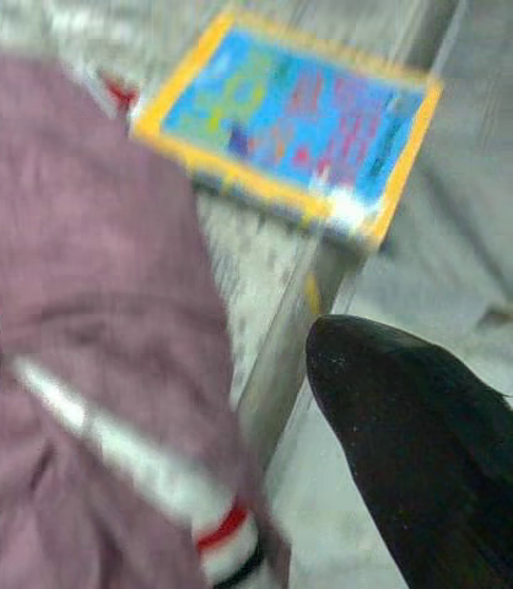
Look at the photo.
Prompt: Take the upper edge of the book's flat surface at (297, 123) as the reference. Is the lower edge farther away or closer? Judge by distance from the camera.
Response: closer

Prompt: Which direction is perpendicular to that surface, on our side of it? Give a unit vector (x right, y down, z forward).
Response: [0.22, -0.42, -0.88]

